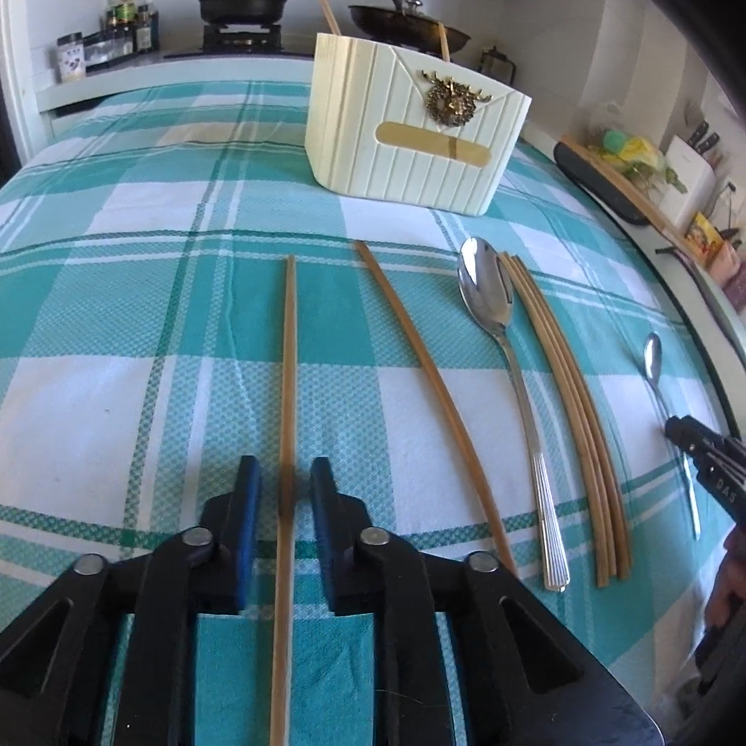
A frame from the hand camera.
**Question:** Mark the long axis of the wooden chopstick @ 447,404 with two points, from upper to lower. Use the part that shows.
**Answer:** 357,240 and 511,577

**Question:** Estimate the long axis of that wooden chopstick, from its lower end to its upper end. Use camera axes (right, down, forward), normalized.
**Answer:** [-0.35, -0.82, 0.45]

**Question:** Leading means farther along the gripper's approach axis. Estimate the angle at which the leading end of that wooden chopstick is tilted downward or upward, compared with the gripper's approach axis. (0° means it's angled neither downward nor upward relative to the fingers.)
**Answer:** upward by 42°

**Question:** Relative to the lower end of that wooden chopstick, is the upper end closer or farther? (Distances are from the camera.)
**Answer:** farther

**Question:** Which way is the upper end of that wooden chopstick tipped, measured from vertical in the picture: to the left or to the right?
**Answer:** to the left

